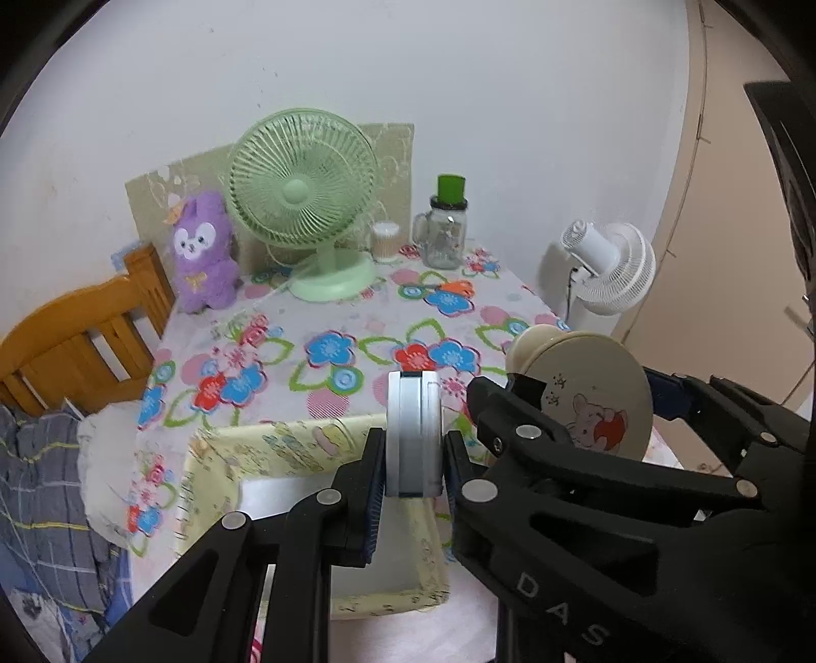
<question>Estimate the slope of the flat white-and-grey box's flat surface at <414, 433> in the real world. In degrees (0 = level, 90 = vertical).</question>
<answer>25 degrees</answer>
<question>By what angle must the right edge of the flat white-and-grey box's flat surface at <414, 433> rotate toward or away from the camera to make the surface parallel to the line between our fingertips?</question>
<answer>turn it away from the camera by 1 degree</answer>
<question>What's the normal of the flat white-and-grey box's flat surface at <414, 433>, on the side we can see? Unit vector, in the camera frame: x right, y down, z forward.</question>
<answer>(-0.01, -0.42, -0.91)</answer>
